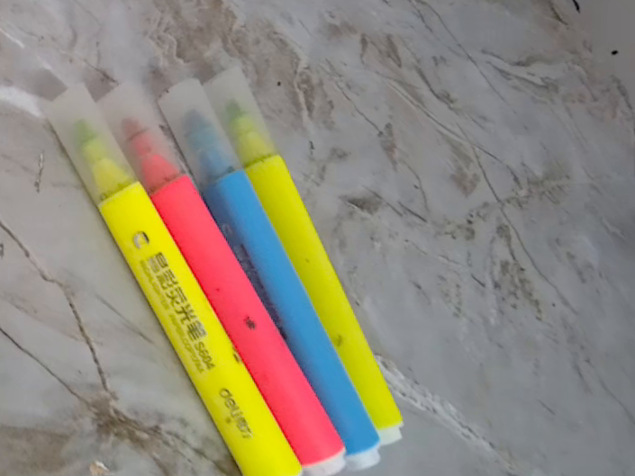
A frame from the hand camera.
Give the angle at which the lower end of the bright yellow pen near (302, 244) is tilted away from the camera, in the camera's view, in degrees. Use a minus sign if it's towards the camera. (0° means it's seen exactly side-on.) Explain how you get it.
Ends: lower (397, 441); upper (219, 72)
Axis, upper to lower (right, down, forward): x=0.40, y=0.91, z=-0.06
Result: -4
